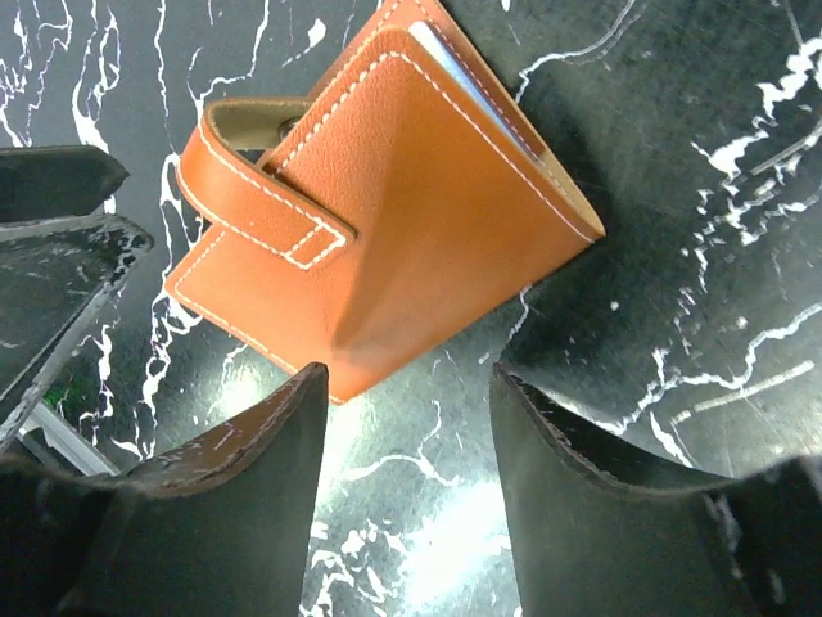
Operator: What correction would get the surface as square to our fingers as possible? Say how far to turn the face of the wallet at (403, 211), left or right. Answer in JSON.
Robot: {"turn": "right", "degrees": 2}
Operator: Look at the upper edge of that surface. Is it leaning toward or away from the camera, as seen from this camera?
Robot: Toward.
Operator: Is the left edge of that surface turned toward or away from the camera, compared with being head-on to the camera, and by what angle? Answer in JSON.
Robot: {"direction": "away", "degrees": 4}
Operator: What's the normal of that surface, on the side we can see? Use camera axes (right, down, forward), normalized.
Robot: (-0.04, 0.70, -0.72)
